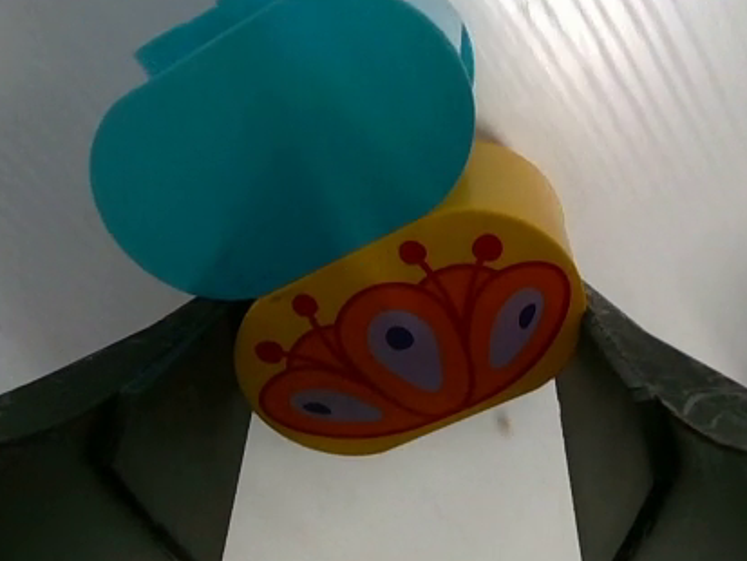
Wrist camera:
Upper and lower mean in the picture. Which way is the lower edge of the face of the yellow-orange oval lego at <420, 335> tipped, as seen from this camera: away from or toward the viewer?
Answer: Away.
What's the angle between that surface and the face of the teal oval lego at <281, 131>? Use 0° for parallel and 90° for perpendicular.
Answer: 4 degrees.
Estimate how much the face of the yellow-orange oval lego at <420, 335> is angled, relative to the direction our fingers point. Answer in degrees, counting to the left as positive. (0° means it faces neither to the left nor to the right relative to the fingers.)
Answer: -3
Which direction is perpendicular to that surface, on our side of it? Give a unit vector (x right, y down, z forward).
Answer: (-0.03, 0.55, -0.83)
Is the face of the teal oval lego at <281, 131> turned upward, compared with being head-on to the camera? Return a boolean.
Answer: False
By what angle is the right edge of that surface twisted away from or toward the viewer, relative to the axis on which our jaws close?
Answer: Away by 2 degrees.
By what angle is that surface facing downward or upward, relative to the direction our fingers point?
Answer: Up by 26 degrees.
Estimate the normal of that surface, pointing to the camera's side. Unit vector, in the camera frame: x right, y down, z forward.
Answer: (-0.05, 0.50, -0.87)
